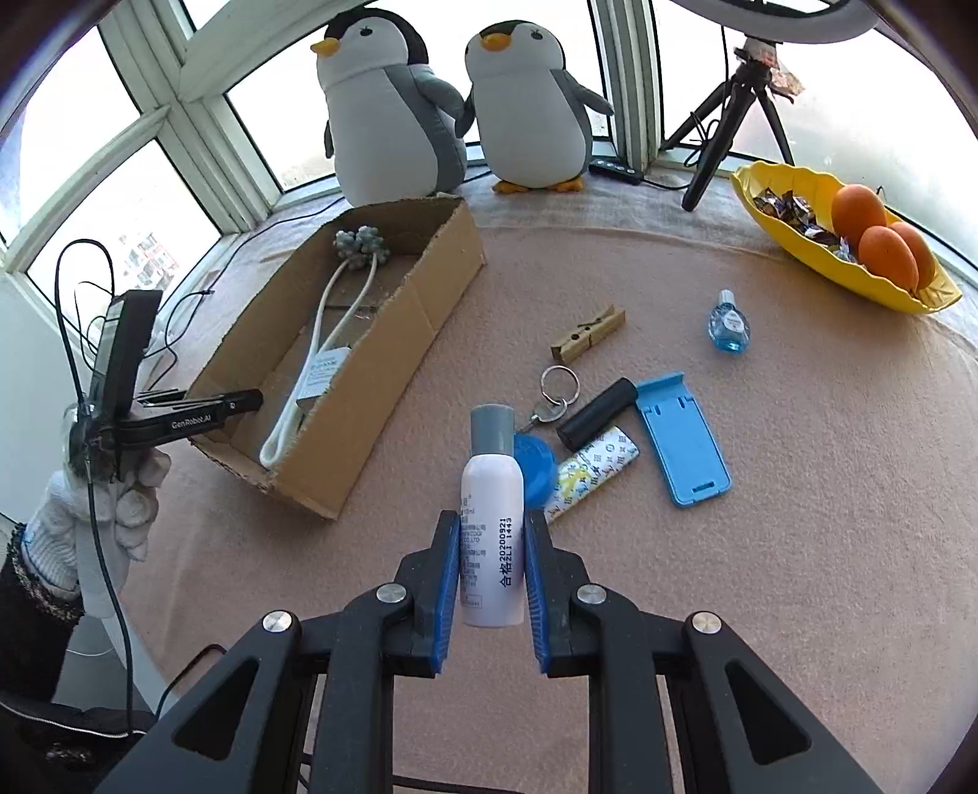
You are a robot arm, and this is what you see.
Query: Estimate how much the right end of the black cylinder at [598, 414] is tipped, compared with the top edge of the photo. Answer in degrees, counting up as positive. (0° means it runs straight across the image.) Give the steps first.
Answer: Ends: right [634, 385]; left [561, 444]
Result: 39
